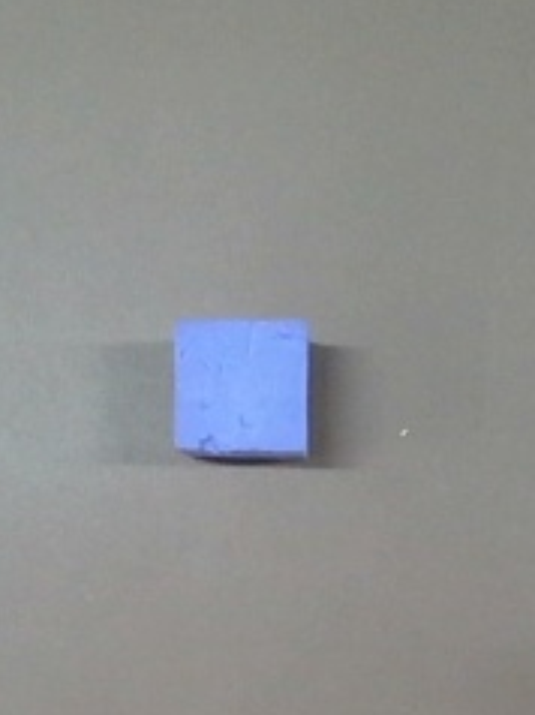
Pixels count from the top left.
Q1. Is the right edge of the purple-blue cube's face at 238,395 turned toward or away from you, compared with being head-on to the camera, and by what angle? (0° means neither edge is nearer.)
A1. toward by 5°

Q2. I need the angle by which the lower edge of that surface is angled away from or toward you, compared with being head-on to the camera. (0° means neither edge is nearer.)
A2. toward by 4°

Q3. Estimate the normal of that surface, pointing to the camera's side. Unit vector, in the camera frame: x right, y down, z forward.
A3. x=-0.06, y=-0.10, z=-0.99

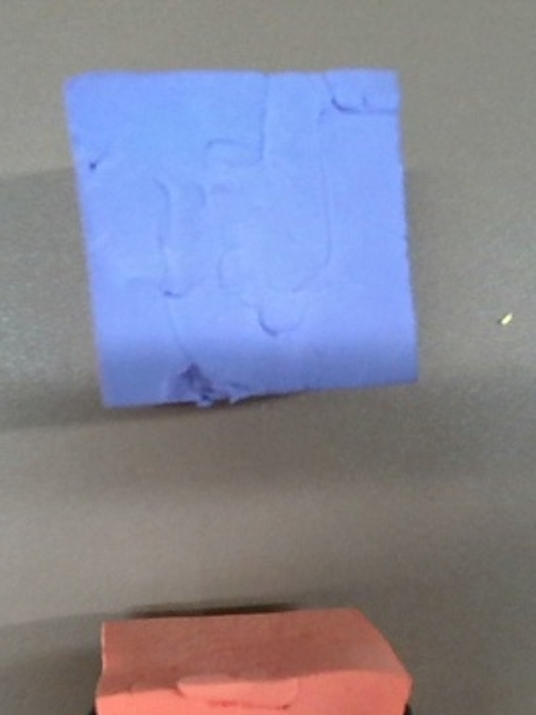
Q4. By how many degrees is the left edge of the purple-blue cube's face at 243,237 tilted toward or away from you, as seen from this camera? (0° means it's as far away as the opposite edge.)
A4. toward by 8°

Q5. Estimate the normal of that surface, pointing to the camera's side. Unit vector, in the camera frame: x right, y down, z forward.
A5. x=0.16, y=-0.01, z=-0.99

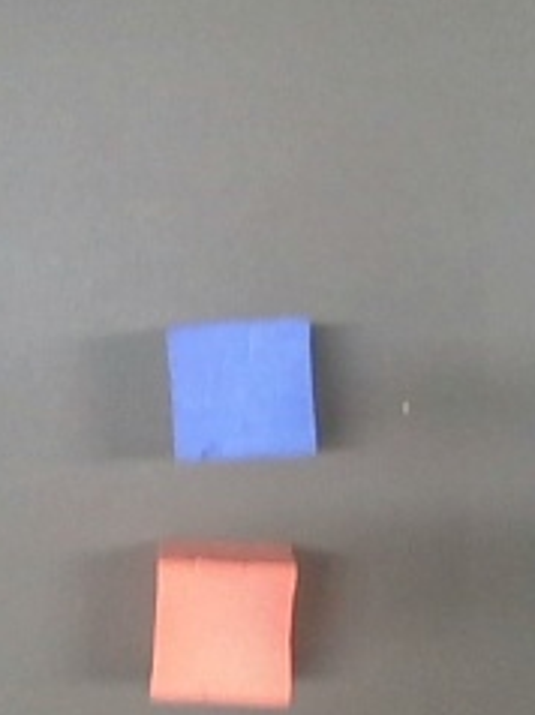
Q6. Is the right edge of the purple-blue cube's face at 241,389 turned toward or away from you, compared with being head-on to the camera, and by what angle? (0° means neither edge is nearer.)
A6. away by 1°

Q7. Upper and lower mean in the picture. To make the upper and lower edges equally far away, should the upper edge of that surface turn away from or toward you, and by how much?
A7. turn it away from me by 4°

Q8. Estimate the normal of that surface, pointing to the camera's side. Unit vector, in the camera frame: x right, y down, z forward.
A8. x=0.04, y=0.05, z=-1.00

